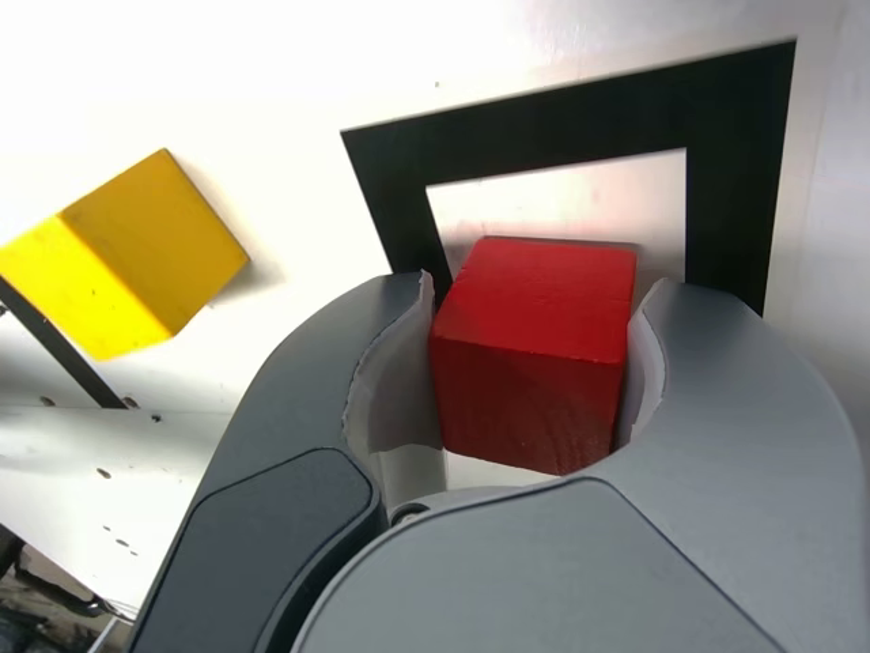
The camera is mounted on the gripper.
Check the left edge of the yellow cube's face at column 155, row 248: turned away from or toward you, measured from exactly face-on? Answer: toward
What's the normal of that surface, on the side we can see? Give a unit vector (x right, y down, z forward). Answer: x=0.85, y=-0.19, z=-0.49
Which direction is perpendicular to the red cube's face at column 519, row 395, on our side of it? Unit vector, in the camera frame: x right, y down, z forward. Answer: x=-0.35, y=0.52, z=-0.78
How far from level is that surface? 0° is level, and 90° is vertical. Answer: 9 degrees
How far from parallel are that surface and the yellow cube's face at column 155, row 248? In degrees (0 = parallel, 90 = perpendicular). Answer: 89 degrees
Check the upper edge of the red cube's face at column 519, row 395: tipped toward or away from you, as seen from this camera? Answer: toward
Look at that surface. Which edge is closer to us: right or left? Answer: right
